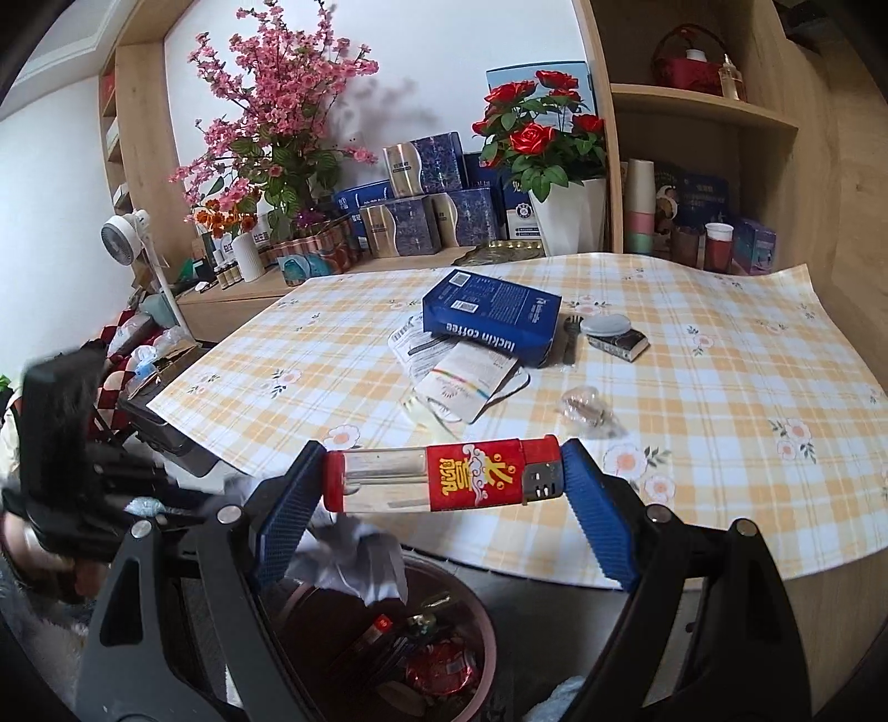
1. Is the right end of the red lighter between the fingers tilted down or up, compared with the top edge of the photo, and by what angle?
up by 3 deg
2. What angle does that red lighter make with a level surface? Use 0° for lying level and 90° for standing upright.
7 deg
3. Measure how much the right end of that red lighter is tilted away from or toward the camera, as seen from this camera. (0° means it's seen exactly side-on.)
toward the camera by 1 deg
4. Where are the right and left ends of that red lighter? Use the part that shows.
(562,467) and (323,480)
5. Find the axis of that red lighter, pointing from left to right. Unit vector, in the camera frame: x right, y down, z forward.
(1.00, -0.06, 0.01)
